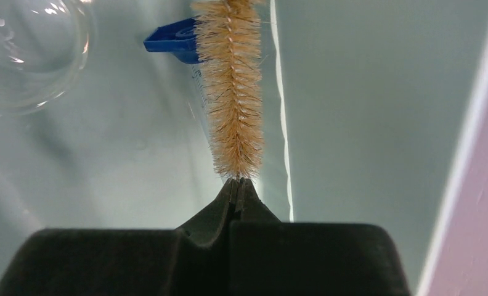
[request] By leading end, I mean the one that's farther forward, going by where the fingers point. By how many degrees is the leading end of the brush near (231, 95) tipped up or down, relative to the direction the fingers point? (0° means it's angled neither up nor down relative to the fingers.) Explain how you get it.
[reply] Ends: upper (221, 0); lower (240, 178)
Axis, lower to upper (right, down, forward): (-0.10, -0.96, -0.27)
Fingers: (0.01, -0.76, 0.65)
Result: 57° up
